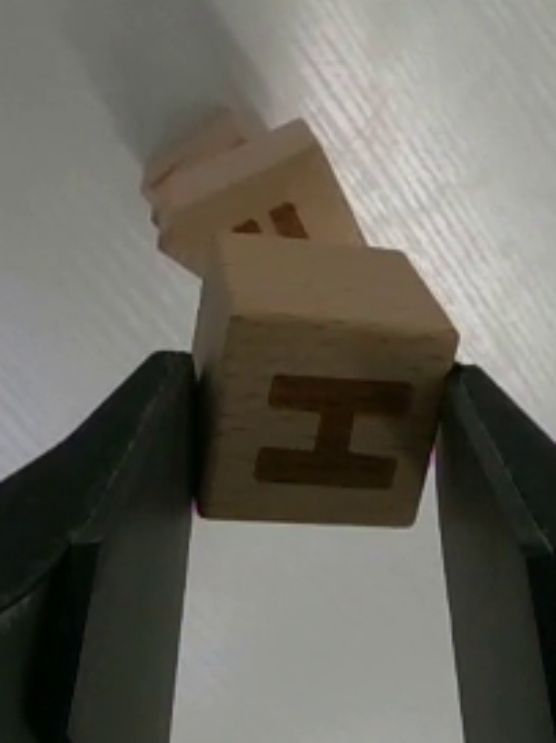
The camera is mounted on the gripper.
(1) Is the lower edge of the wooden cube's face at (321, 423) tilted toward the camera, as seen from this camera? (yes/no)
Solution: No
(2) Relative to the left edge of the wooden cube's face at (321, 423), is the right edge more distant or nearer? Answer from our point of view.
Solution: More distant
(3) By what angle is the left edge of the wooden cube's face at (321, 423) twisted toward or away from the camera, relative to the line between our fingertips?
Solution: Toward the camera by 7°
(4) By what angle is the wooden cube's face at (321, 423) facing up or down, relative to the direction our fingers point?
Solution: Up by 25°
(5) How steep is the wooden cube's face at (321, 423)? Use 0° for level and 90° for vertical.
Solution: 9°
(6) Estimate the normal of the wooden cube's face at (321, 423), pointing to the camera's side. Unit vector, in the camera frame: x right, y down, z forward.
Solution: (0.09, 0.53, -0.85)
